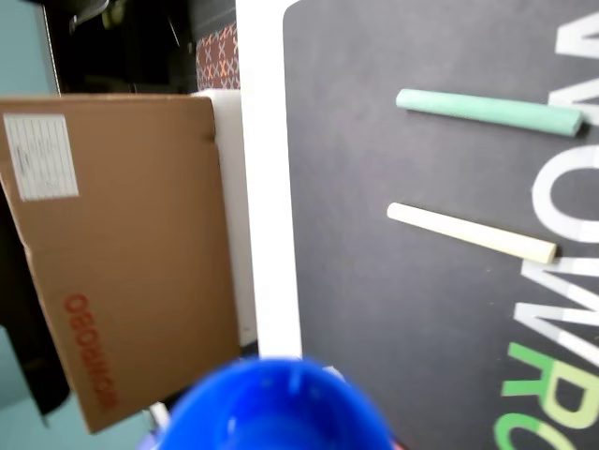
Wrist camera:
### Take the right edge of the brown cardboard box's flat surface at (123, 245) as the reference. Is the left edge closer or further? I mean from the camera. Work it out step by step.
Normal (right, down, forward): [0.63, 0.26, -0.73]
Result: Closer

